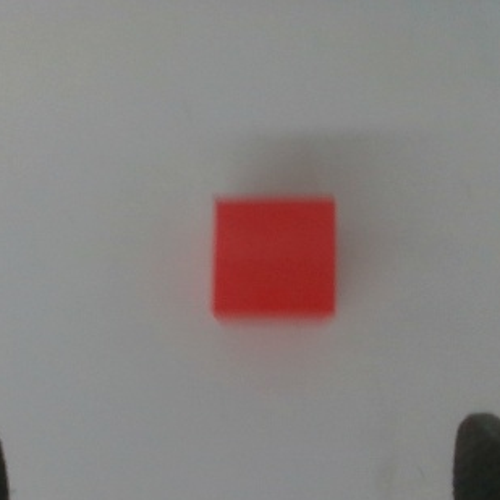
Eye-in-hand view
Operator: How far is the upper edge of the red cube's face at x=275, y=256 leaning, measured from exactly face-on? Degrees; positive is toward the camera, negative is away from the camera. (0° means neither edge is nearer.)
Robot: -10
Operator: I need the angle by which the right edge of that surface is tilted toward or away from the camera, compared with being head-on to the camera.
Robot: 0°
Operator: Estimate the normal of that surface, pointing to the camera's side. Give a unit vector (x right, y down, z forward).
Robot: [-0.03, -0.19, -0.98]
